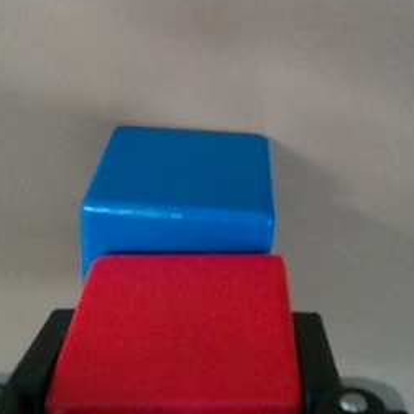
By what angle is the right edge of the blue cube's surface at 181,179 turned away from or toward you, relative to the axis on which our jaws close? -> Away by 4 degrees.
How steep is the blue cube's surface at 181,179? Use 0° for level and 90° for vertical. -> 88 degrees.
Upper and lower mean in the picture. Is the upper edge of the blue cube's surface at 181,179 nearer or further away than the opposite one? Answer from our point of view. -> Further away.
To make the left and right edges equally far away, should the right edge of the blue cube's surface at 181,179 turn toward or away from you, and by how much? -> Turn it toward me by 3 degrees.
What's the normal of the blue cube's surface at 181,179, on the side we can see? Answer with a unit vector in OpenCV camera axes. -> (0.05, -0.83, -0.56)
